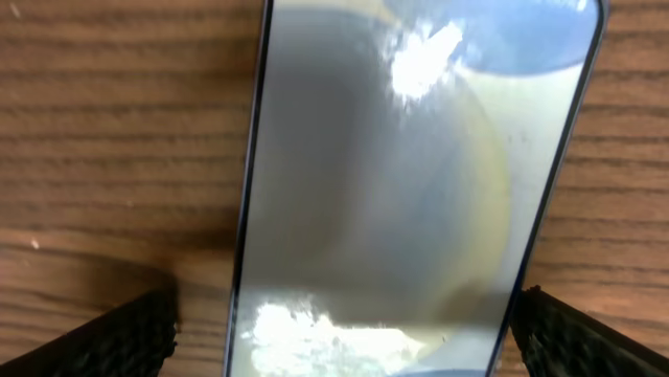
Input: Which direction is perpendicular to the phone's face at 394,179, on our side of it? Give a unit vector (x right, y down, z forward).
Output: x=0.02, y=0.23, z=-0.97
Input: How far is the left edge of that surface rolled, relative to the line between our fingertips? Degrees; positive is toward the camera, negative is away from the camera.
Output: 1
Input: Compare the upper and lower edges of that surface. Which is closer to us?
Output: the upper edge
